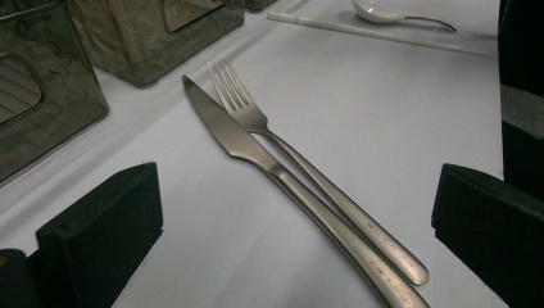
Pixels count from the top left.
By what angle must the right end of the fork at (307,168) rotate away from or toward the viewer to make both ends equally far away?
Turn it 27° away from the viewer.
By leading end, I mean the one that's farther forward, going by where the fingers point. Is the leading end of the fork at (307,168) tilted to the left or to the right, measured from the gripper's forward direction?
To the left.
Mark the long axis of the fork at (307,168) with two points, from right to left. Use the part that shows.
(426,281) and (202,69)
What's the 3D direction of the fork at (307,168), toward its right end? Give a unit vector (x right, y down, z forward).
(0.63, 0.63, -0.46)
